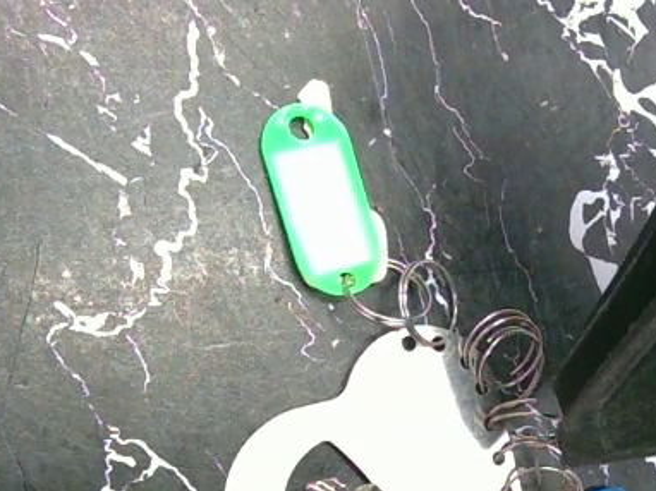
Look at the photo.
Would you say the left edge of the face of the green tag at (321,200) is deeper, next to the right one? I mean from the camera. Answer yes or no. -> No.
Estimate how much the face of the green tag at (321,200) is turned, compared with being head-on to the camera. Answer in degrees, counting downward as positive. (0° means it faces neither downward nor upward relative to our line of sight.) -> -20
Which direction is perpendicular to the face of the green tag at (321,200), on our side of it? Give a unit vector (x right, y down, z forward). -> x=0.21, y=-0.28, z=-0.94
